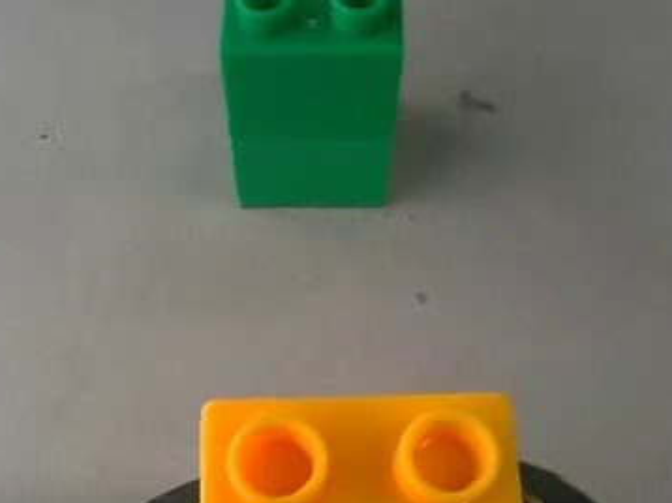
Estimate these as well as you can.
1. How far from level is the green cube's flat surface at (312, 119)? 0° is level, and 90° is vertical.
86 deg.
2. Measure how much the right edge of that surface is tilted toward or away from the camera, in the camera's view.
1 deg toward.
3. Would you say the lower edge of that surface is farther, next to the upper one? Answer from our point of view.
Yes.
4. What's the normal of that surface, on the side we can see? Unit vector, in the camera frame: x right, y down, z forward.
x=0.00, y=0.74, z=-0.67
